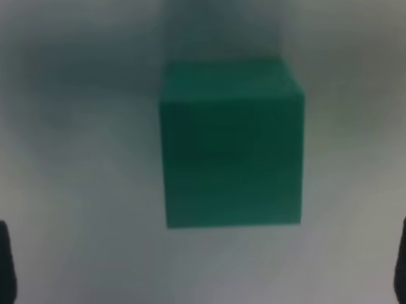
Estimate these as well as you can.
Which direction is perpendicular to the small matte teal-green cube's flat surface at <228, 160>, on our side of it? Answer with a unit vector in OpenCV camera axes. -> x=0.04, y=0.39, z=-0.92
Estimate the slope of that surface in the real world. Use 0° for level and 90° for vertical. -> 2°
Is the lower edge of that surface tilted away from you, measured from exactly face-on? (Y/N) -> Y
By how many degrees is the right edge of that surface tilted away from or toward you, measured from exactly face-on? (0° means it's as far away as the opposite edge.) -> 6° away from me
